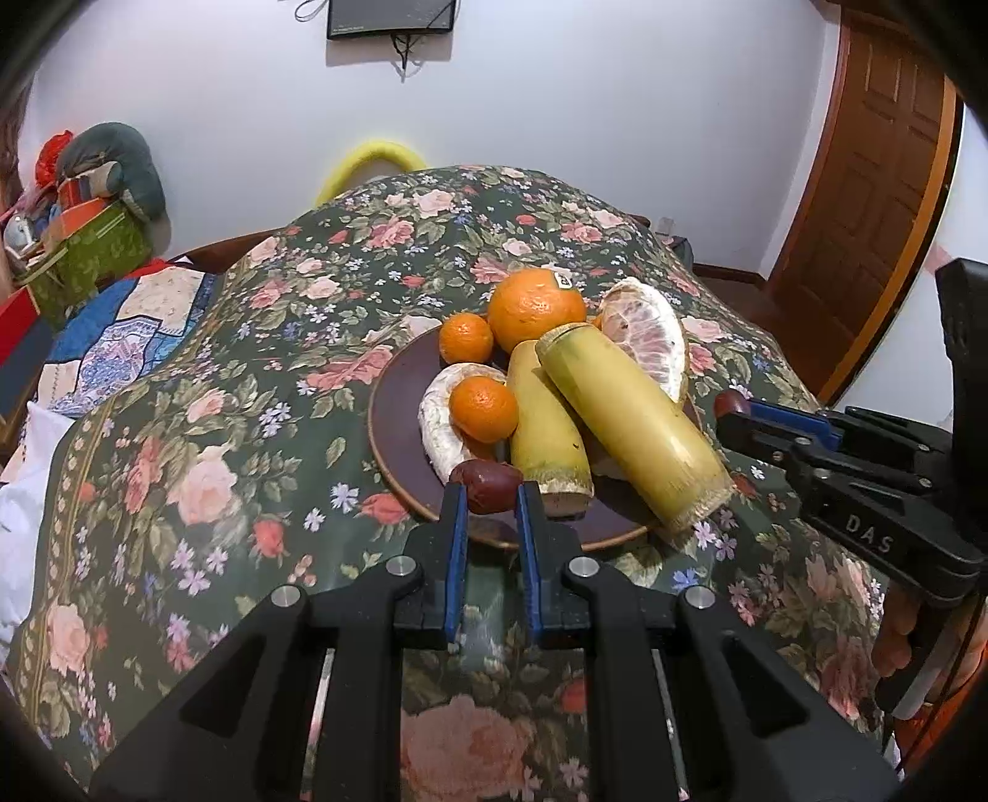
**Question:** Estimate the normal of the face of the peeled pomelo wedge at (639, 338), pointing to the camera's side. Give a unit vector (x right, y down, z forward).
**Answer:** [-0.58, -0.30, -0.76]

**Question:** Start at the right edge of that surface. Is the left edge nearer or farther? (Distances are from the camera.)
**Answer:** farther

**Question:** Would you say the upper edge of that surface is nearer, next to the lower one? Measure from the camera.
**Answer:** no

